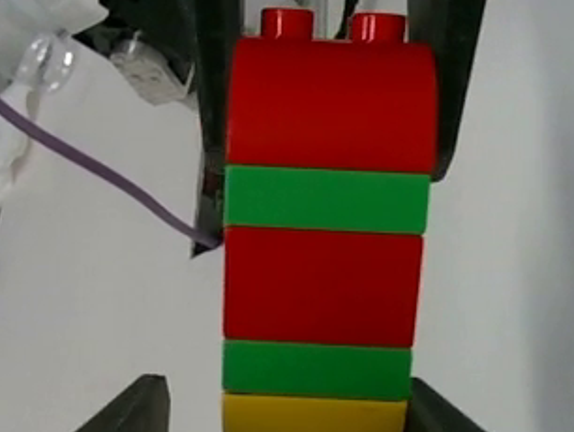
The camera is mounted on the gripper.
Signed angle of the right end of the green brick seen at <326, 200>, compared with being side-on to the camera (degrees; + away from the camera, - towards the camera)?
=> 3
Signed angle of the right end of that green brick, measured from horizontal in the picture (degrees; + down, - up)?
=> 4
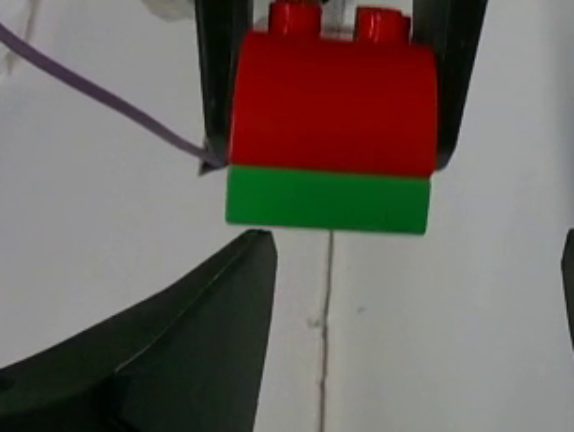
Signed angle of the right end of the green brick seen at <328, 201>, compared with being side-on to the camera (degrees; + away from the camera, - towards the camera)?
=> 3
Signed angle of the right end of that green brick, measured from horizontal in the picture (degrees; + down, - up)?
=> 4
